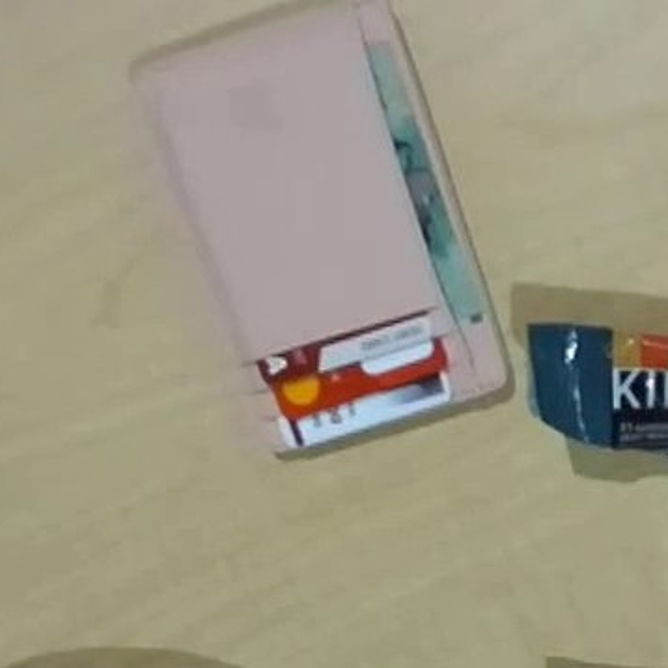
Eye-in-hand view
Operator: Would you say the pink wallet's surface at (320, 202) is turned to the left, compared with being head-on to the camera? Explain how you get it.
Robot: Normal (right, down, forward): (-0.34, 0.01, -0.94)
Result: yes
